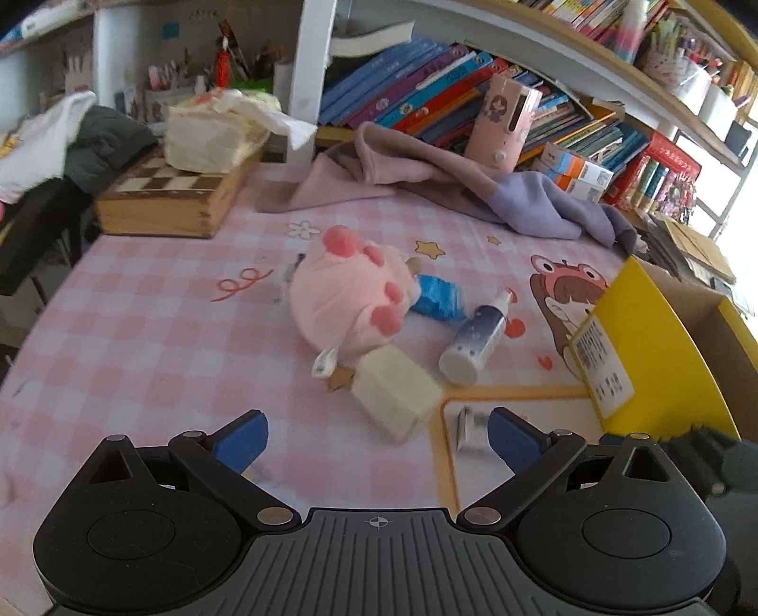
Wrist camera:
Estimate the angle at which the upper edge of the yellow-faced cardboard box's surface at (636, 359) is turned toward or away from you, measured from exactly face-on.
3° away.

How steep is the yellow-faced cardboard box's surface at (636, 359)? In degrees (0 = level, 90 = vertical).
89°.

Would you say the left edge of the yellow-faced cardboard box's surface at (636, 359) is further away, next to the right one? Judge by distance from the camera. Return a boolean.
True

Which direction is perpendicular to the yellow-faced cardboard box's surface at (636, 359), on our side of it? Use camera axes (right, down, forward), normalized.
x=-0.98, y=-0.10, z=-0.19

